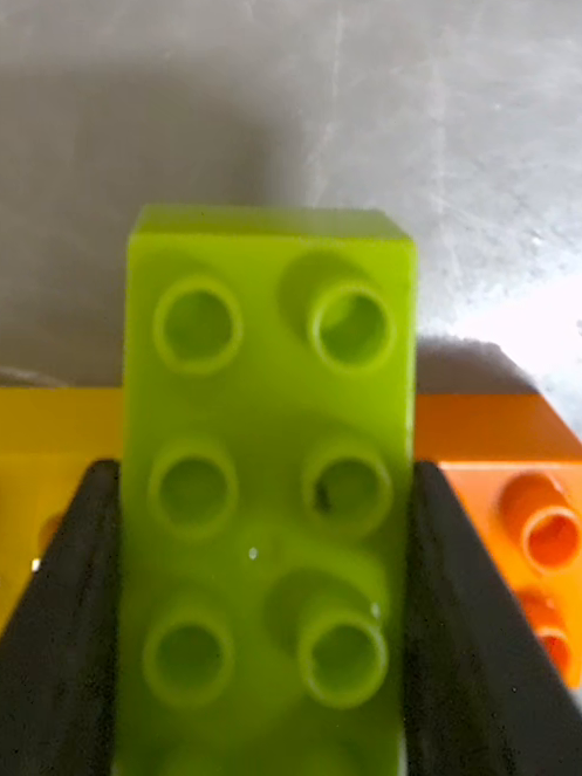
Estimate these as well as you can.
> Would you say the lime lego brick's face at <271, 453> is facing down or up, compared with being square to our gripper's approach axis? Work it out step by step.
Normal (right, down, forward): (0.09, 0.32, -0.94)
Fingers: (-0.03, -0.74, 0.67)
Result: up
